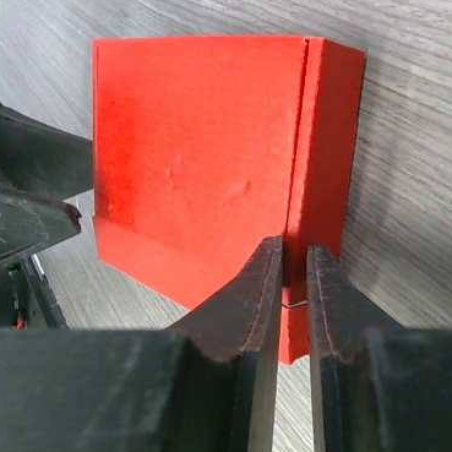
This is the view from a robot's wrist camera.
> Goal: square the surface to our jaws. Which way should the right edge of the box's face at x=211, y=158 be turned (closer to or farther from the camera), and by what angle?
Turn it 40° farther from the camera
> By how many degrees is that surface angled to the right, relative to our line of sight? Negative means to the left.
-51
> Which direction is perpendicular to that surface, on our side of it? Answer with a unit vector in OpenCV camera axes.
x=-0.75, y=0.15, z=-0.64
